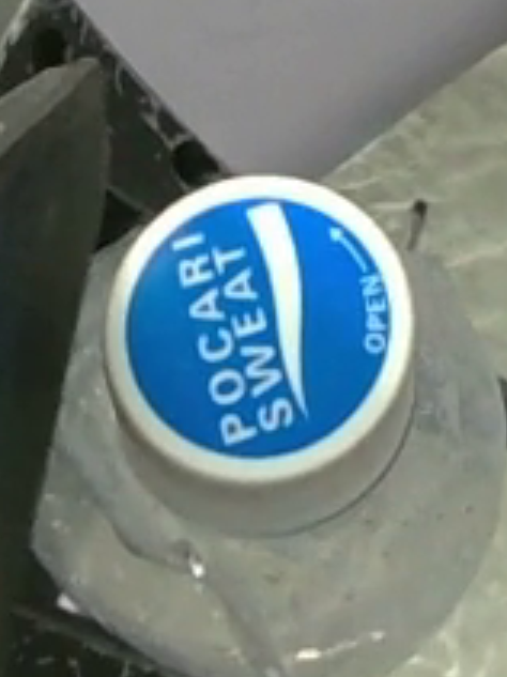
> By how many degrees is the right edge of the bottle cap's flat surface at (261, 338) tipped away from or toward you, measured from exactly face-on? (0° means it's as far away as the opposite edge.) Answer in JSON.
{"direction": "toward", "degrees": 2}
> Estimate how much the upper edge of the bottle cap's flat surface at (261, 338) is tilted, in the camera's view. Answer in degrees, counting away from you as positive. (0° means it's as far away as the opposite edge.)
8
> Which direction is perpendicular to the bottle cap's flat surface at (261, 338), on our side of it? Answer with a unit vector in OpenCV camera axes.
(-0.04, -0.14, -0.99)
